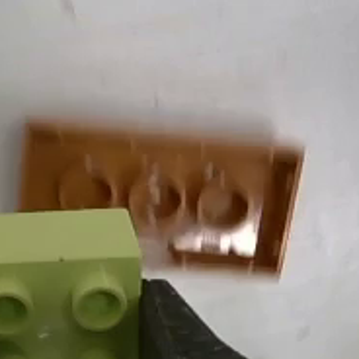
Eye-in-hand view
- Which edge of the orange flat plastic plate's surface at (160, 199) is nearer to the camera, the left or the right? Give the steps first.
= Normal (right, down, forward): x=0.21, y=0.26, z=-0.94
Result: the left edge
